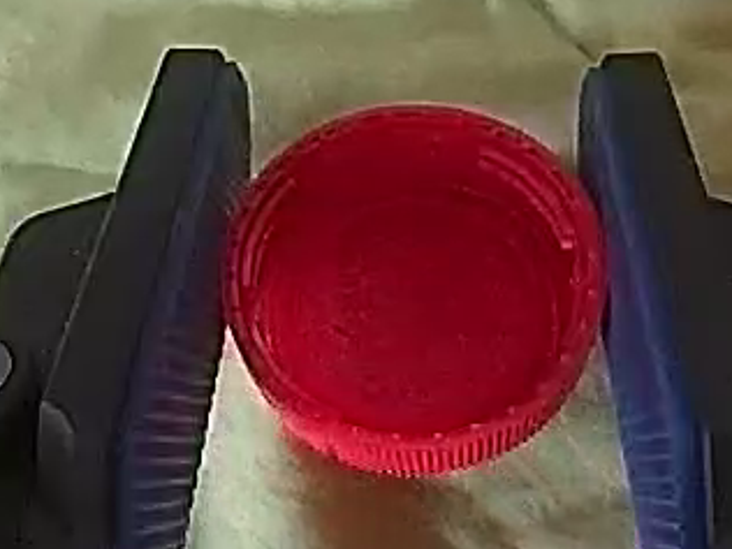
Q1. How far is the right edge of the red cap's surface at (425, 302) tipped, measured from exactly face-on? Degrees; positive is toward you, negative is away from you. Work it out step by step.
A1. Normal (right, down, forward): [-0.05, 0.00, -1.00]
Result: 0

